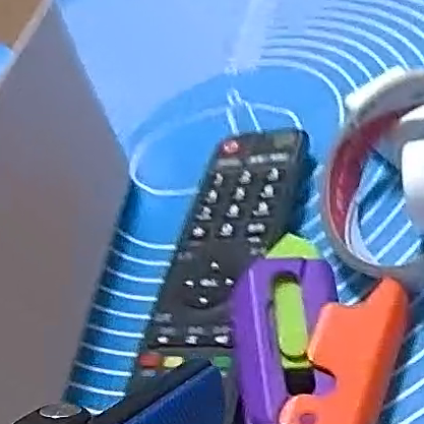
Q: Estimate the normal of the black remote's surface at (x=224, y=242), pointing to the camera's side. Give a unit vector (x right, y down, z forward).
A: [-0.37, -0.70, -0.61]
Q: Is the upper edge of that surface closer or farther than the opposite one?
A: farther
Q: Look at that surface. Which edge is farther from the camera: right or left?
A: left
